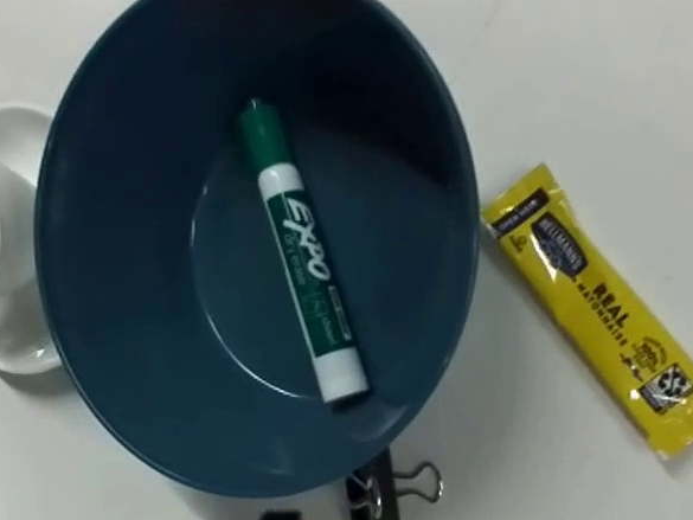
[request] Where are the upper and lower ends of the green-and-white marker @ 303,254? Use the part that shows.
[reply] 253,100 and 349,397
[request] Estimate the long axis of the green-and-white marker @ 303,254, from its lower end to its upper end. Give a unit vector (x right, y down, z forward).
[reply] (-0.30, -0.93, 0.22)
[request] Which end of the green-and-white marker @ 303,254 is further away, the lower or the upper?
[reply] Upper
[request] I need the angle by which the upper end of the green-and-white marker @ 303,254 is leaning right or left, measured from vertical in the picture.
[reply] 18 degrees left
